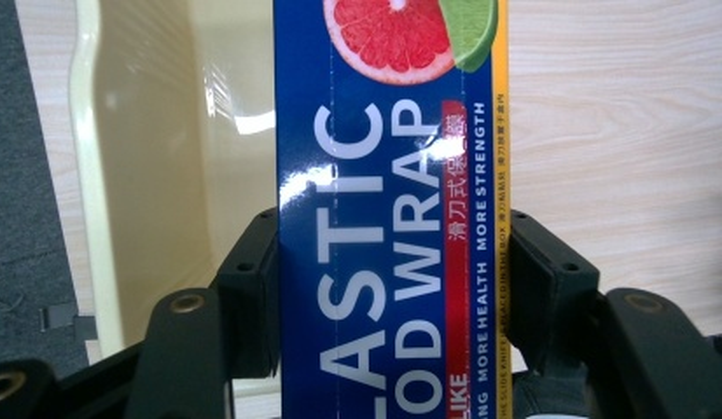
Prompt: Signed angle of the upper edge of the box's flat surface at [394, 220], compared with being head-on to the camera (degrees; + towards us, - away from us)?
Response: 4

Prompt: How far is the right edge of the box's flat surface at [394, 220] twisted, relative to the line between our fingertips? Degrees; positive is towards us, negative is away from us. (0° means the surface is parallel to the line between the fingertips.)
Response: -1

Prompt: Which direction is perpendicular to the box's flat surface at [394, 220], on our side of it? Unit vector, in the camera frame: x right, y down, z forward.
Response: [0.05, 0.03, -1.00]

